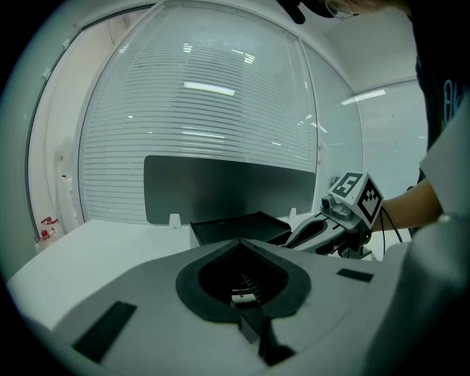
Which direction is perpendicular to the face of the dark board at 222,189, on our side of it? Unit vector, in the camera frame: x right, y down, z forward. x=0.31, y=0.16, z=-0.94
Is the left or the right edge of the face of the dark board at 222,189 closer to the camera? left
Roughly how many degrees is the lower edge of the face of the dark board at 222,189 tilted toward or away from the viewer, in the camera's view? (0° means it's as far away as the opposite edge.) 11° away
